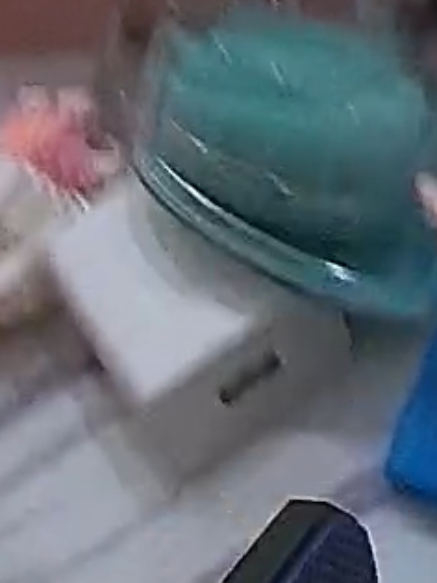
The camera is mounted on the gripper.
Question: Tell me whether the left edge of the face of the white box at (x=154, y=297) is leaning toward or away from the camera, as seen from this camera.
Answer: Away from the camera.

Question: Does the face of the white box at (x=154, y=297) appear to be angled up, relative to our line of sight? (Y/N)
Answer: Y

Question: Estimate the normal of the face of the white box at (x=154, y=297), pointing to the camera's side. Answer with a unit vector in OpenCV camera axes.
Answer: x=-0.40, y=-0.58, z=-0.71

